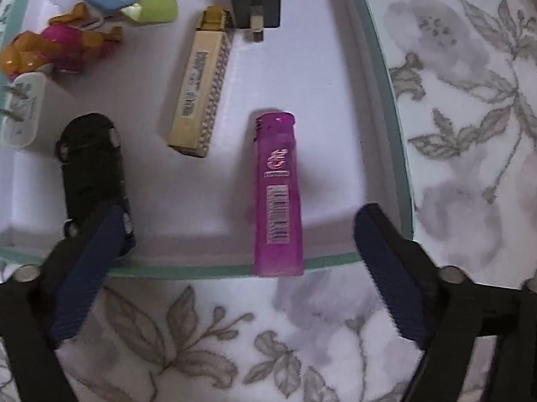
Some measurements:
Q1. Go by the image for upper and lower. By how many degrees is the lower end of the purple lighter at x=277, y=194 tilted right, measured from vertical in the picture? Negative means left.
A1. 2

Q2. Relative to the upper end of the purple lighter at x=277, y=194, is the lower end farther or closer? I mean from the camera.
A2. closer

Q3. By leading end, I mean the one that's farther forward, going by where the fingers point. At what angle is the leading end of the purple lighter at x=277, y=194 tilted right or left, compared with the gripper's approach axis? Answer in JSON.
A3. {"direction": "right", "degrees": 2}

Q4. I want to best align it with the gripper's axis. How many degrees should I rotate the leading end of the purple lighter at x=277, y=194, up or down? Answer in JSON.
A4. {"turn": "down", "degrees": 35}

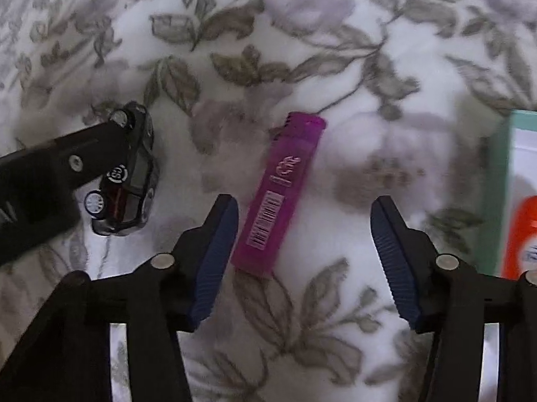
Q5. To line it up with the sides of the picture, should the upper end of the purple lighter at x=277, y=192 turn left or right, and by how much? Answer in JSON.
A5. {"turn": "left", "degrees": 20}

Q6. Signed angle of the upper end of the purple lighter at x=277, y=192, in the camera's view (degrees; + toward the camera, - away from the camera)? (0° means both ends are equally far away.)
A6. -7

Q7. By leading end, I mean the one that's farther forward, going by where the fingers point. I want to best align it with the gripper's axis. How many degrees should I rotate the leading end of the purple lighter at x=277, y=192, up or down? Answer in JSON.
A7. {"turn": "down", "degrees": 53}

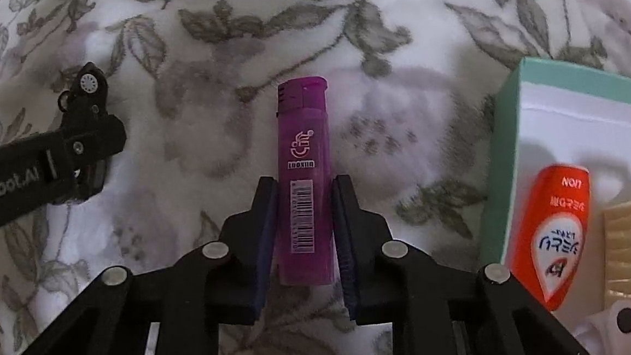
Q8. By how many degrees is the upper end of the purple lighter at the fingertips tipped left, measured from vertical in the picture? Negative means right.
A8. 1

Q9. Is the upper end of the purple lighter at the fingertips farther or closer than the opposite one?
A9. farther

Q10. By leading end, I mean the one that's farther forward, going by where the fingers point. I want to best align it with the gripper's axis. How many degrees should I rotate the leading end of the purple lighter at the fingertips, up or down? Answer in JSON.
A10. {"turn": "down", "degrees": 52}

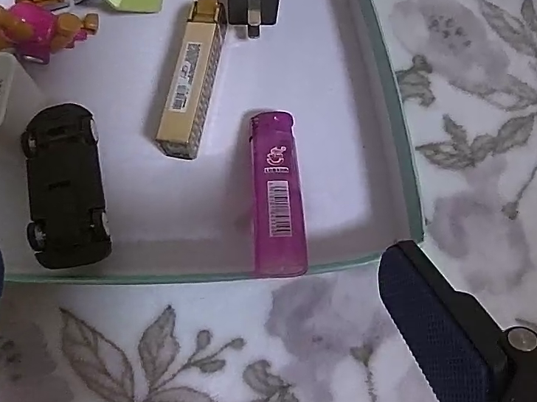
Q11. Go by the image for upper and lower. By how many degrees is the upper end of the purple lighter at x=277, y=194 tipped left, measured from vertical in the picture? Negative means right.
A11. 5

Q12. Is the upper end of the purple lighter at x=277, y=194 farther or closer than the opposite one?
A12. farther

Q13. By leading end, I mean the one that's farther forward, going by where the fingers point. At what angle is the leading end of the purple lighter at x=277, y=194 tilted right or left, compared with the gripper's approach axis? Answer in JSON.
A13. {"direction": "right", "degrees": 4}

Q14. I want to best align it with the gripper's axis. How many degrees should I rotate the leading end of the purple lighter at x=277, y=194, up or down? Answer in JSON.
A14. {"turn": "down", "degrees": 29}

